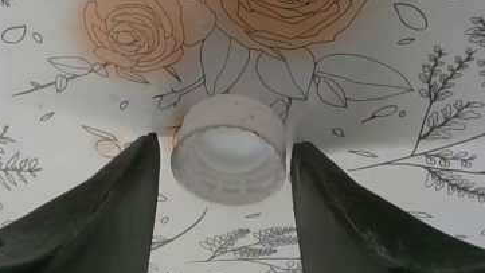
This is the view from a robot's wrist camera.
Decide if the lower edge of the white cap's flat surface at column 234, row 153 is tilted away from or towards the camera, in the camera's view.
Away
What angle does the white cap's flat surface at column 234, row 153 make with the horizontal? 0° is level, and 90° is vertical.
10°
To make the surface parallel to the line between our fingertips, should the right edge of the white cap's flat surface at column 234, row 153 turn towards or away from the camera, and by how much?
Turn it 2° away from the camera
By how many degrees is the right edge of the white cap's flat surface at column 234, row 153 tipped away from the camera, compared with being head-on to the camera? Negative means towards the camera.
-3
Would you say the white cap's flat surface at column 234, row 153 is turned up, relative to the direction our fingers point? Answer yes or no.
Yes
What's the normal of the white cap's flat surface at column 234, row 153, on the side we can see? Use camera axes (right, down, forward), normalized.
(-0.02, 0.53, -0.85)
